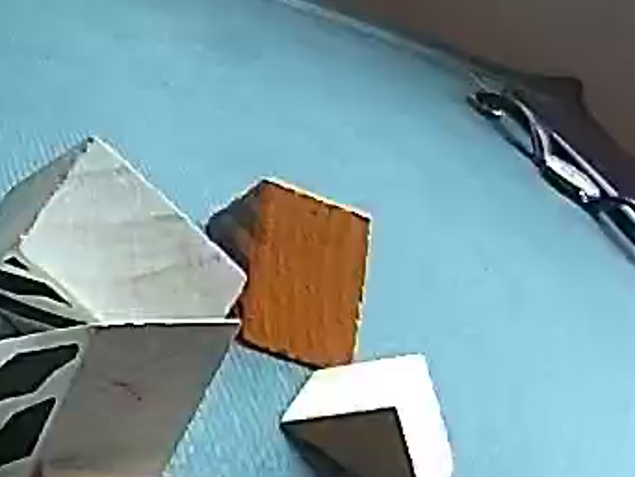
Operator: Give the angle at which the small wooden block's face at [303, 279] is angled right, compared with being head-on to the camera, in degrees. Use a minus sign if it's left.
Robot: 26
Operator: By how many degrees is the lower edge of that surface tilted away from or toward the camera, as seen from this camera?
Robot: 13 degrees toward
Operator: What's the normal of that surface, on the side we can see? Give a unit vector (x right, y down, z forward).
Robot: x=0.45, y=-0.24, z=-0.86
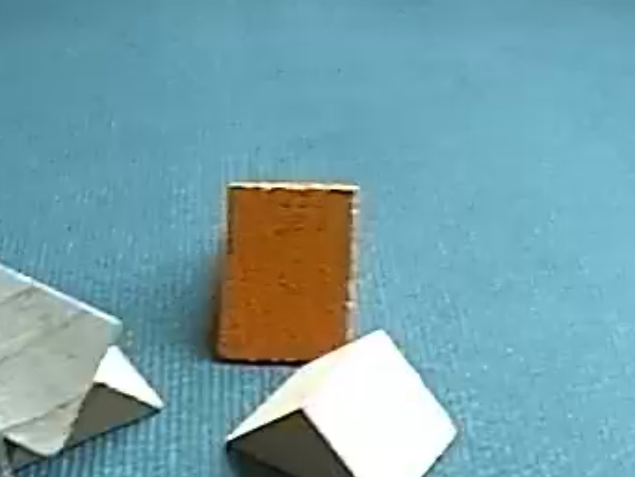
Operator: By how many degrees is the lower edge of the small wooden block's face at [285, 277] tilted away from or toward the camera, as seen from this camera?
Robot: 11 degrees toward
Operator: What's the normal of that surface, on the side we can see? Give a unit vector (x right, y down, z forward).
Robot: x=-0.02, y=-0.22, z=-0.98
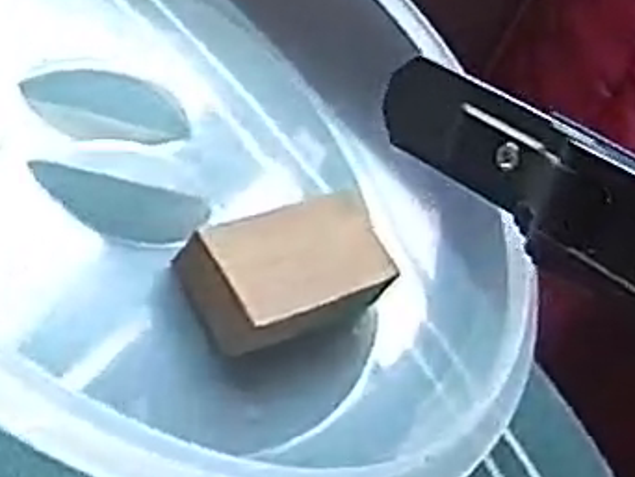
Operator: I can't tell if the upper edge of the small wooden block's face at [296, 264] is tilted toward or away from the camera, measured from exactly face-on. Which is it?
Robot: away
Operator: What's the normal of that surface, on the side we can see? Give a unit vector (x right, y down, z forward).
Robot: x=0.57, y=-0.58, z=-0.58
